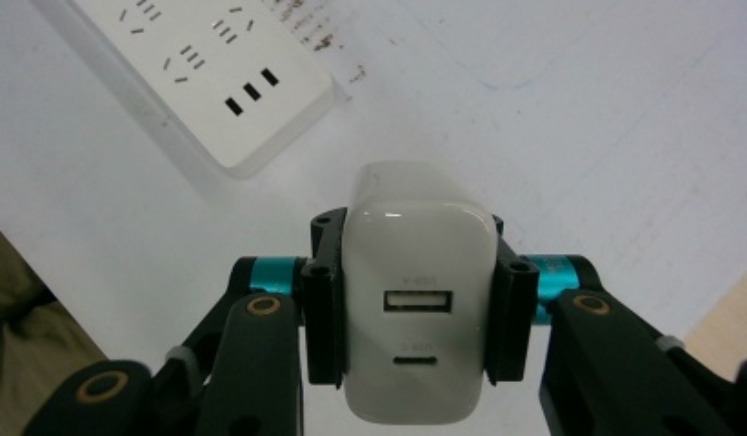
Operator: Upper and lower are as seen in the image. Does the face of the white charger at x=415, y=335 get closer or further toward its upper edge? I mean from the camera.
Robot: closer
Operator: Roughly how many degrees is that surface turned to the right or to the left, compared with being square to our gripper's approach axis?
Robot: 1 deg left
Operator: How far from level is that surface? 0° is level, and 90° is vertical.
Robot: 22 deg
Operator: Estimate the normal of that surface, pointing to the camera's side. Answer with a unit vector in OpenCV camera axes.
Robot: [0.03, 0.27, -0.96]
